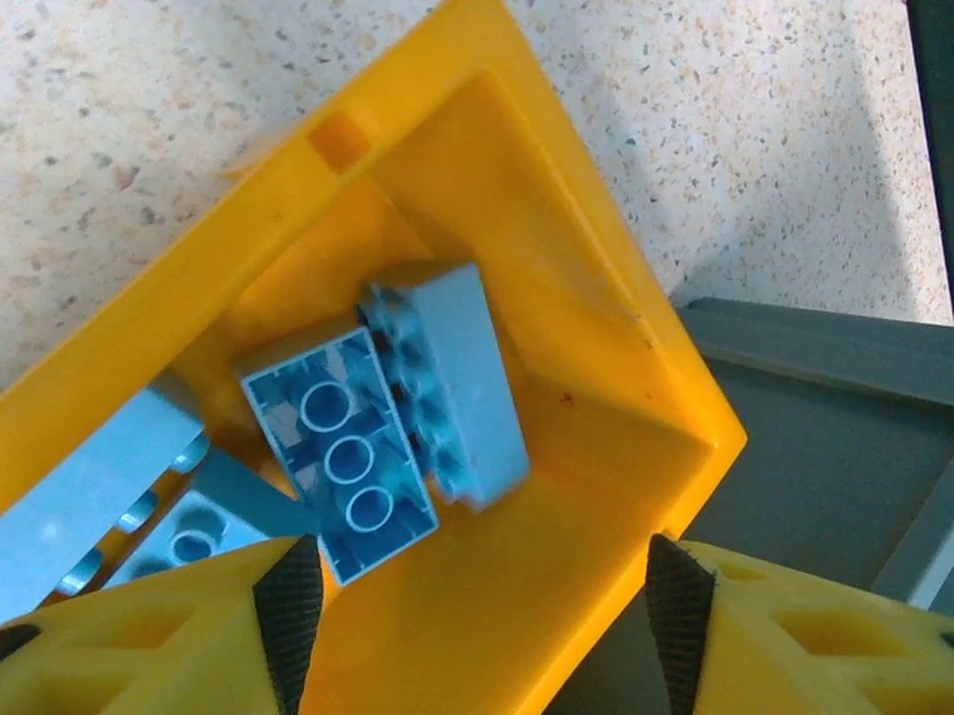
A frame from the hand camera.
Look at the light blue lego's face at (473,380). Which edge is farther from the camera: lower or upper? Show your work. Normal (right, down, forward): [0.49, 0.17, -0.85]
Result: The lower edge
